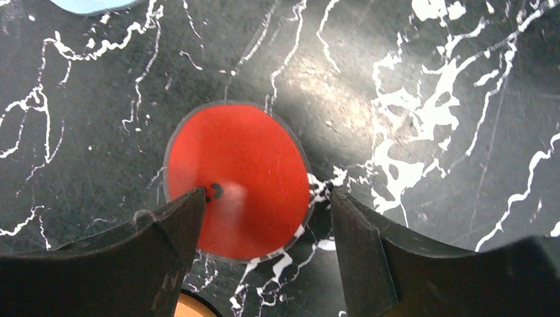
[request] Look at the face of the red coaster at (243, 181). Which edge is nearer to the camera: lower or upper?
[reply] The upper edge
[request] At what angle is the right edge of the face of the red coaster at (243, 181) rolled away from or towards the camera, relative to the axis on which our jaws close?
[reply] Towards the camera by 3 degrees
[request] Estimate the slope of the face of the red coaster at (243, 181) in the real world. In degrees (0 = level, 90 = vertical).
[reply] 1 degree
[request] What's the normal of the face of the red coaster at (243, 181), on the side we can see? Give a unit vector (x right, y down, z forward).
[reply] x=-0.03, y=0.17, z=-0.99
